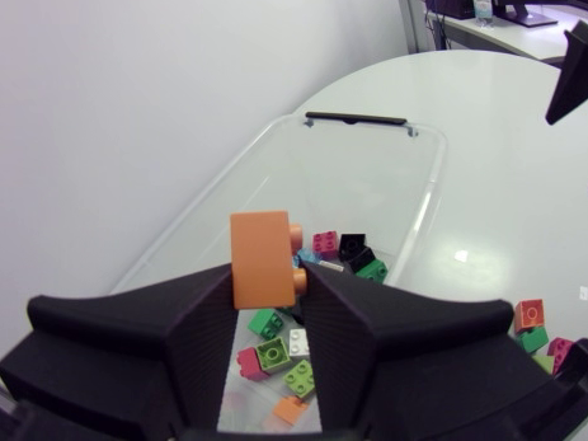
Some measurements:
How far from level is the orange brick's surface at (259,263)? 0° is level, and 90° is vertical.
39 degrees
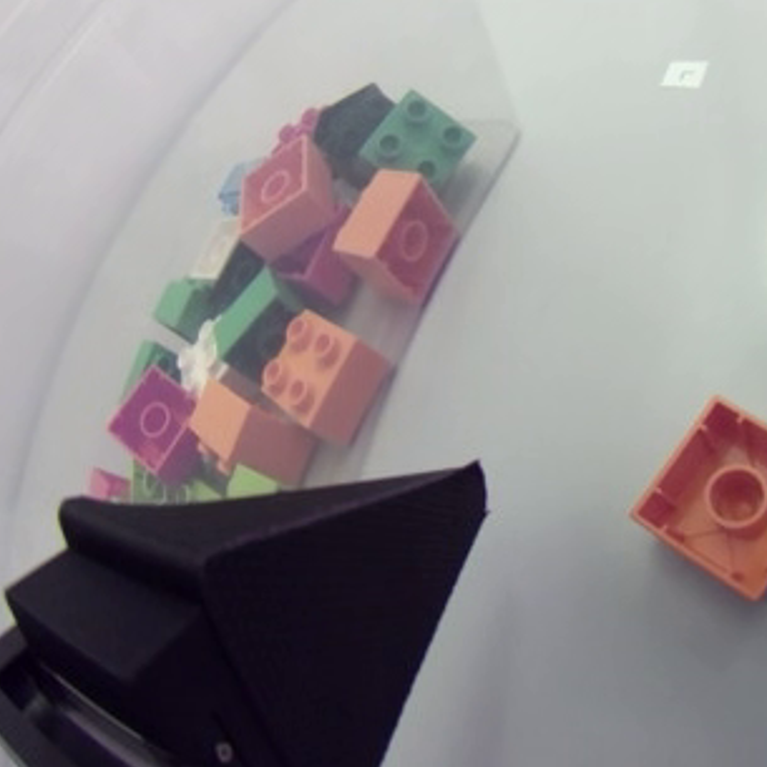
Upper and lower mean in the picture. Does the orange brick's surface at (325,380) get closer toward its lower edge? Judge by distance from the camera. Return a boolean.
False
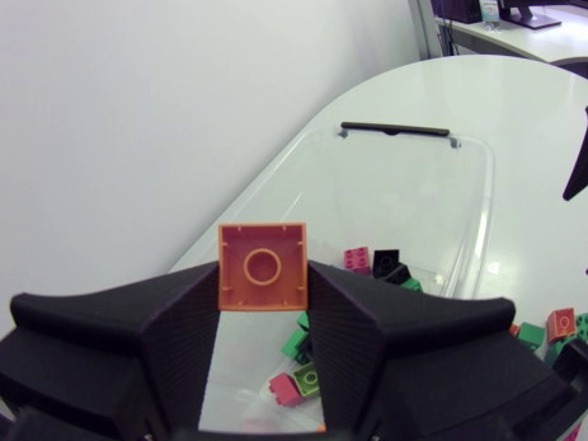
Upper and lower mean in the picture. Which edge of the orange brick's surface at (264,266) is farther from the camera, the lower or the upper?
The upper edge
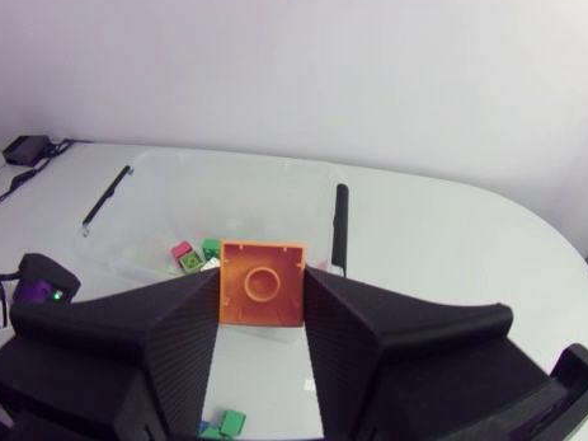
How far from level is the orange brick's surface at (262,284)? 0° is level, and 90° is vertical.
37 degrees
